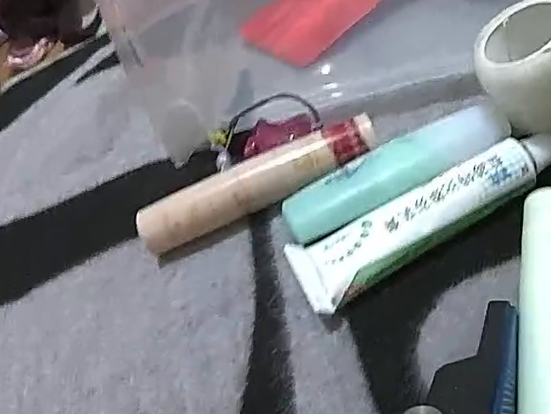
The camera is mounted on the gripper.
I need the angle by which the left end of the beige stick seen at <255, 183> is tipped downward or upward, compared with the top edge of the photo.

27 degrees downward.

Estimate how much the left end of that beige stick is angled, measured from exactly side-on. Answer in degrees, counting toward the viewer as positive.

-8

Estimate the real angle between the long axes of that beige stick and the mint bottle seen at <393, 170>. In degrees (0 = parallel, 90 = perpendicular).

4 degrees.

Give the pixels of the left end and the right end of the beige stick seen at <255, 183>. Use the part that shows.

<141, 244> and <373, 127>

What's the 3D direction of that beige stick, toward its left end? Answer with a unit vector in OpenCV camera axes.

x=-0.90, y=0.43, z=0.11

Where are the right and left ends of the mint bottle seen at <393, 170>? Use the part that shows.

<502, 114> and <286, 228>

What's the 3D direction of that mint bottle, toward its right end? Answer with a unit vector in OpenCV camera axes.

x=0.88, y=-0.47, z=-0.06

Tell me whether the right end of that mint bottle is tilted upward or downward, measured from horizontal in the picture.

Upward.

